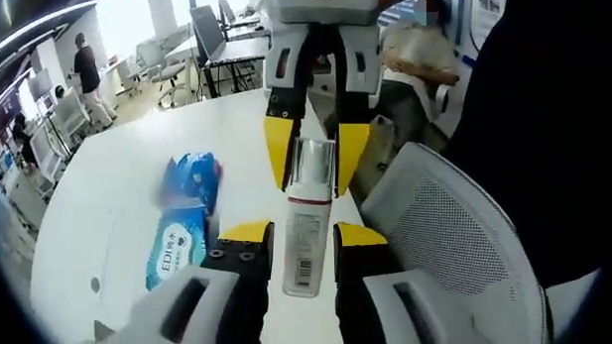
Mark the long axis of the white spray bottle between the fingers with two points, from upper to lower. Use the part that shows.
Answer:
column 317, row 139 and column 300, row 296
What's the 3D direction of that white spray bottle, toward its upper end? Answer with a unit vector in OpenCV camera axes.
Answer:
(0.09, -0.99, -0.07)
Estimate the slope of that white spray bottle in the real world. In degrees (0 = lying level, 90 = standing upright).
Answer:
42 deg
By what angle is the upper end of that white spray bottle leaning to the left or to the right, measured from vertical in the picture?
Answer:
Right by 6 deg
